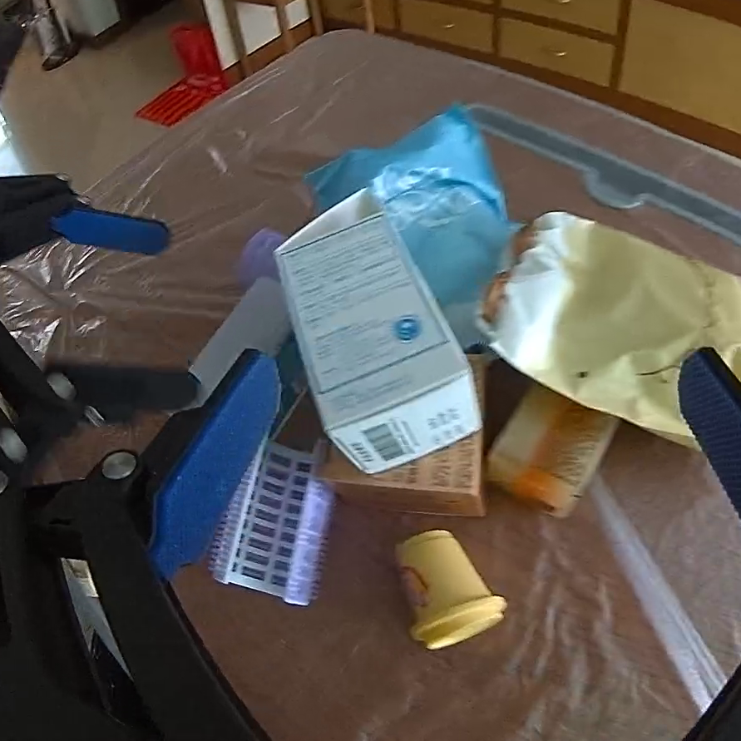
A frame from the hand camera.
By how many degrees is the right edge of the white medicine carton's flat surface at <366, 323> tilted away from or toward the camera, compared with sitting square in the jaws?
Toward by 5°.
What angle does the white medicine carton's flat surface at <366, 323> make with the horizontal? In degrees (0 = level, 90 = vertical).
5°.
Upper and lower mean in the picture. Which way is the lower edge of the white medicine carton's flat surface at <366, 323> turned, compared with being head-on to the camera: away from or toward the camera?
Toward.
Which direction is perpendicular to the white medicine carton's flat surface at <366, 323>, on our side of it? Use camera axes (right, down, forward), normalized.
(-0.27, -0.43, -0.86)
